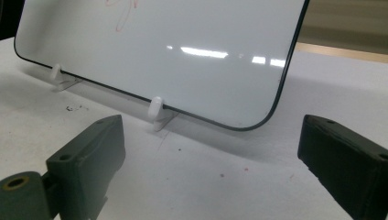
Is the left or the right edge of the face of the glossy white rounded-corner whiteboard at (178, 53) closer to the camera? the right edge
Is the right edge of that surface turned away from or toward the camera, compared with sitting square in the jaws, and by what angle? toward the camera by 22 degrees
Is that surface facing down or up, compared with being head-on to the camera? up
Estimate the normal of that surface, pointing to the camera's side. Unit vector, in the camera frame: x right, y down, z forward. x=-0.37, y=-0.08, z=-0.92
